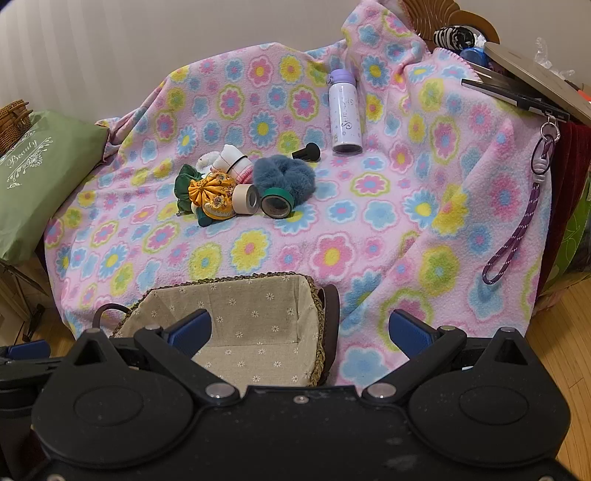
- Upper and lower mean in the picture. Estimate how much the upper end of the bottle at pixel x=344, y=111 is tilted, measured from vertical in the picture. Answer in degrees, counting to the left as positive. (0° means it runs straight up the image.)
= 7
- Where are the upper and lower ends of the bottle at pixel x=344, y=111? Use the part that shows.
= x=338, y=69 and x=348, y=154
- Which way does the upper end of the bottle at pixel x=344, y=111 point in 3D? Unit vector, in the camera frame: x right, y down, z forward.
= x=-0.05, y=-1.00, z=0.01
